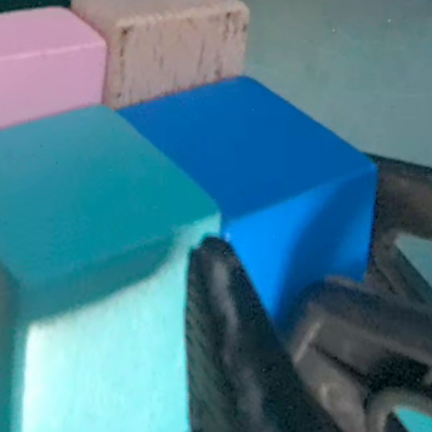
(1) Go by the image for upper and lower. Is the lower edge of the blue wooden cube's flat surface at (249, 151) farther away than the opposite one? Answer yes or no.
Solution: no
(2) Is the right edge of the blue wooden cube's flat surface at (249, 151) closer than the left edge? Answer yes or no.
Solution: no
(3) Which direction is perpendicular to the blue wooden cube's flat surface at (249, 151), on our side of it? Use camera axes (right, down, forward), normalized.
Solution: x=0.24, y=-0.74, z=-0.63
